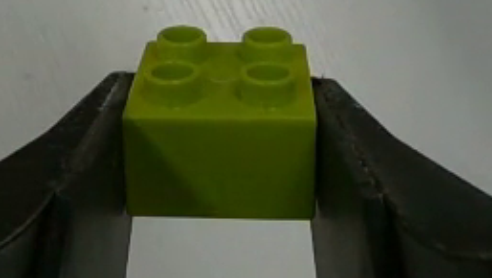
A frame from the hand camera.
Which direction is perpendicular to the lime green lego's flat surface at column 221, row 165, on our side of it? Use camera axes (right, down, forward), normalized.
x=0.00, y=0.51, z=-0.86

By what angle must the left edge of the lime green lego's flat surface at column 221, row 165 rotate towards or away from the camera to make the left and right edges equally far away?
turn it towards the camera by 2°

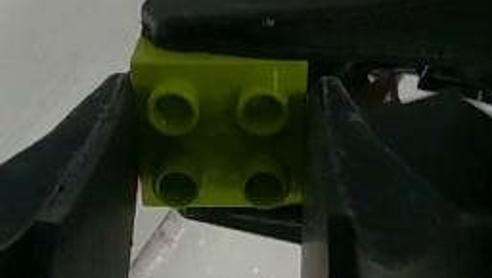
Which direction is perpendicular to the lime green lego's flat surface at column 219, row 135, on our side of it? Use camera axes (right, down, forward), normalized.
x=-0.06, y=0.38, z=-0.92

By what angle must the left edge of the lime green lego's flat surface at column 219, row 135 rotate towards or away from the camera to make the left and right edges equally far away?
turn it towards the camera by 6°

